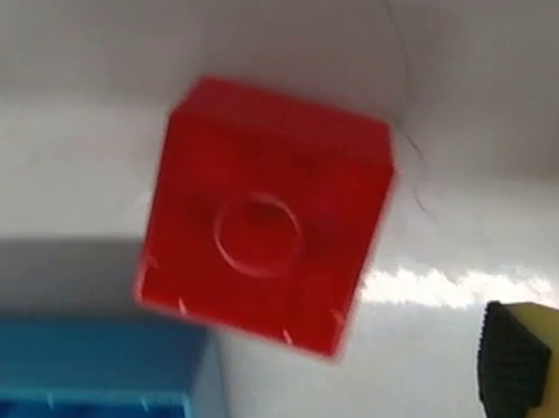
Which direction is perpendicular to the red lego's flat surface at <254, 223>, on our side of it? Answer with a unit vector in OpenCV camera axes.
x=-0.12, y=0.46, z=-0.88
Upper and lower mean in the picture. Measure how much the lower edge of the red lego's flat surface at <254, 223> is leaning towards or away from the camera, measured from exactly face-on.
29° away from the camera.
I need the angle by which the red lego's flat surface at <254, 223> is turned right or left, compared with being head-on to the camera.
10° left.
